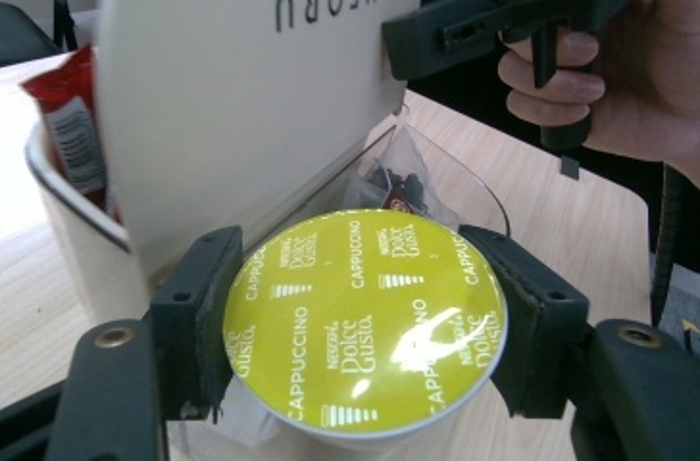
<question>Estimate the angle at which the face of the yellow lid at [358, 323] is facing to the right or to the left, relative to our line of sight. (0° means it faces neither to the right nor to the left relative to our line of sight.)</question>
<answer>To the left by 4°.</answer>
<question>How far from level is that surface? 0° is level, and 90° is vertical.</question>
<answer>19°.</answer>
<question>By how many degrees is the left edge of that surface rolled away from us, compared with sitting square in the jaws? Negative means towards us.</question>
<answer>9</answer>
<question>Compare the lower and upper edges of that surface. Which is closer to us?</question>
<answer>The lower edge.</answer>
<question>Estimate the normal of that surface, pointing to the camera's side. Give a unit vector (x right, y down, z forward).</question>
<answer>x=-0.08, y=-0.68, z=-0.73</answer>
